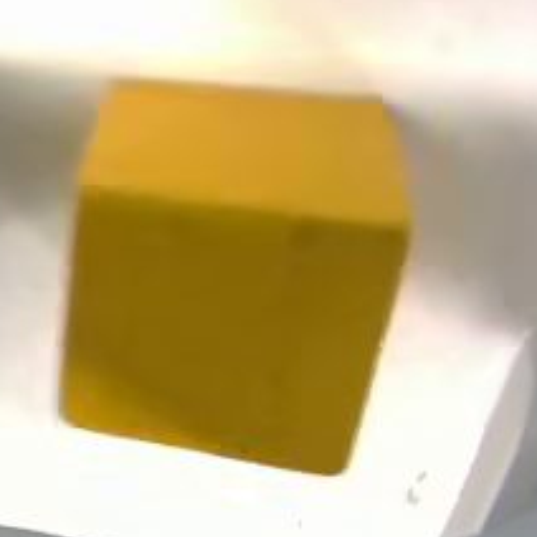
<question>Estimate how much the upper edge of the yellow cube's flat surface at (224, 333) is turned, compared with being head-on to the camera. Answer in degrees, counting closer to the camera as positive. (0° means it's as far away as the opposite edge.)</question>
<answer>33</answer>
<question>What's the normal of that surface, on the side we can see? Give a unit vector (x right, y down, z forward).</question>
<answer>x=0.01, y=0.49, z=-0.87</answer>
